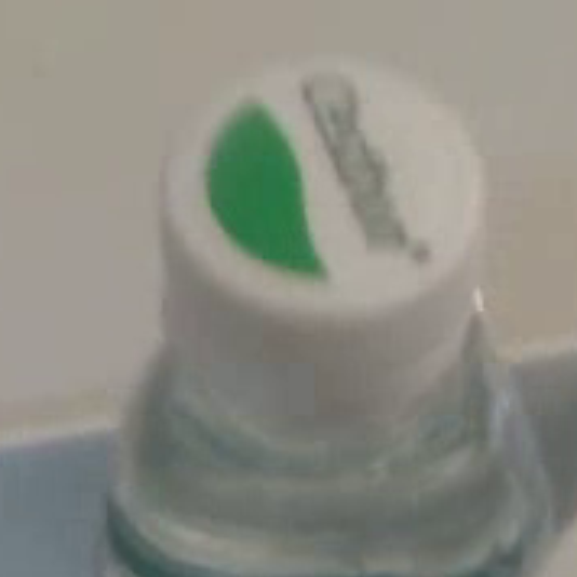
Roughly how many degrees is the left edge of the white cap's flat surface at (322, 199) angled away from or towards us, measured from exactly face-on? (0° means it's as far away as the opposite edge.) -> 1° away
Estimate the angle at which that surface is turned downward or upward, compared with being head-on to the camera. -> 37° up
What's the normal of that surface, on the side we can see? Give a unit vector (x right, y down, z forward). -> x=-0.02, y=-0.57, z=-0.82
